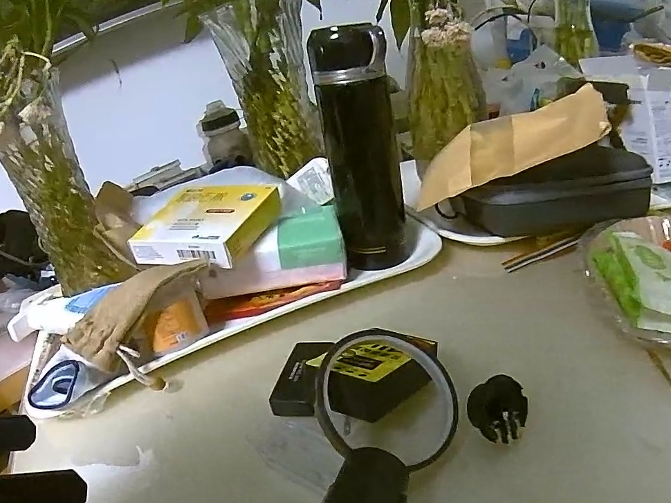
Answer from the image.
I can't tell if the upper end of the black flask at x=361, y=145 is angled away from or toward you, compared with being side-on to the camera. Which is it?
Toward.
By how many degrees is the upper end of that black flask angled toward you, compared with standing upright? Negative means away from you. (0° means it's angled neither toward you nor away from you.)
0
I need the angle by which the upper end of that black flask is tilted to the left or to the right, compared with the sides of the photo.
8° left.
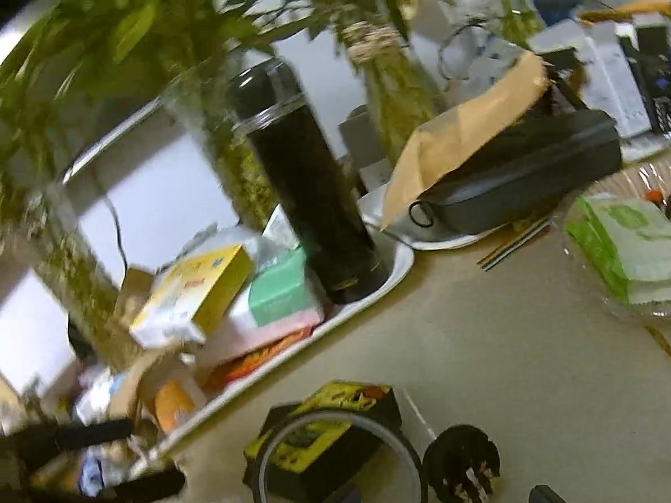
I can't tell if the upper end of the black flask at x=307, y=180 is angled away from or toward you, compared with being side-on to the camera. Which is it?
Toward.
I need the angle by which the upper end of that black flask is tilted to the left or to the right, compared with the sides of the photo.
26° left.
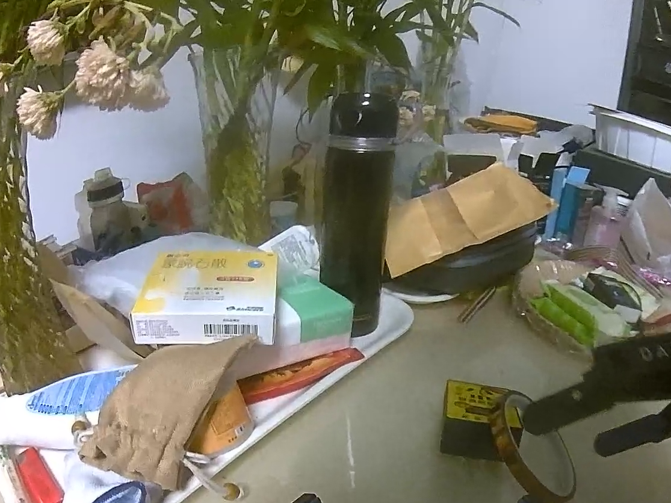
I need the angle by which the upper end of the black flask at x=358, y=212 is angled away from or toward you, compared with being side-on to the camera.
15° toward.
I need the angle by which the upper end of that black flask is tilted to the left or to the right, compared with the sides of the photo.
4° right.
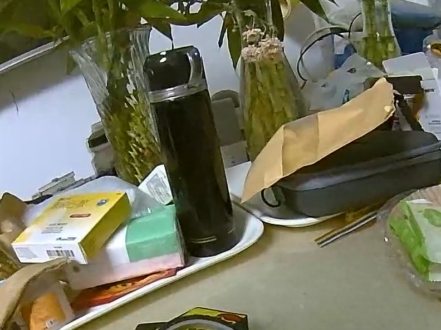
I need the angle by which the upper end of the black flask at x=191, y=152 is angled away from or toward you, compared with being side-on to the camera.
13° toward.
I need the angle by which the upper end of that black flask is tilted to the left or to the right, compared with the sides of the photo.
13° left.
